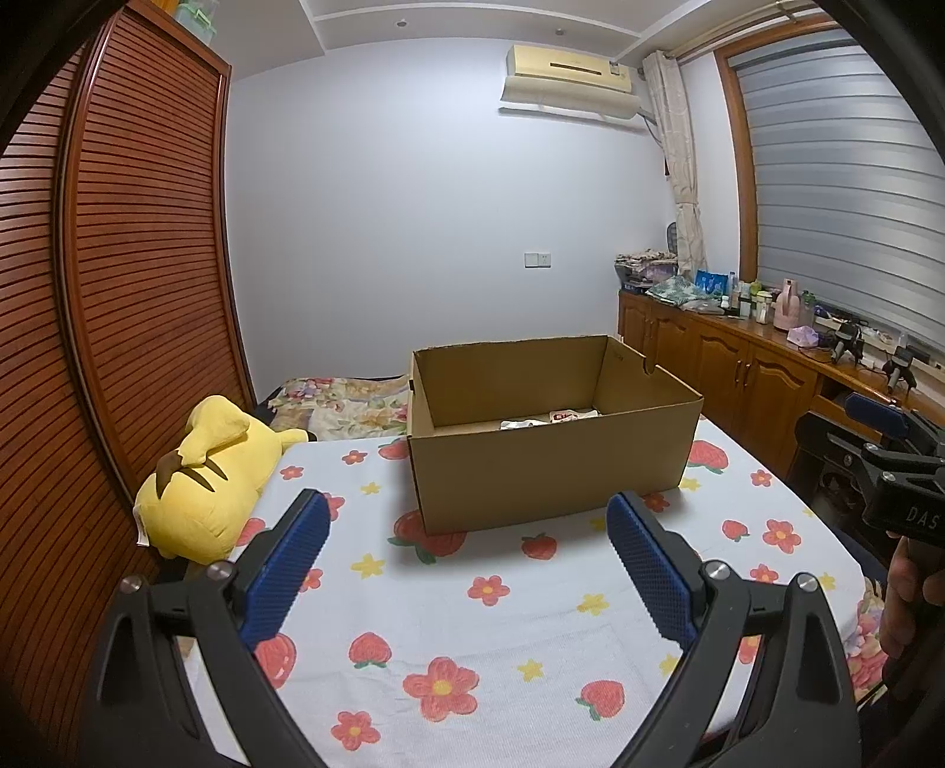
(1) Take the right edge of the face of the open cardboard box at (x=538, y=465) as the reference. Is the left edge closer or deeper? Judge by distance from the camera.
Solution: Closer.
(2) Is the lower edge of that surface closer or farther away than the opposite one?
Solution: Farther away.
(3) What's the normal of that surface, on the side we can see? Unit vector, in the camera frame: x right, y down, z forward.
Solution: (0.14, 0.43, -0.89)
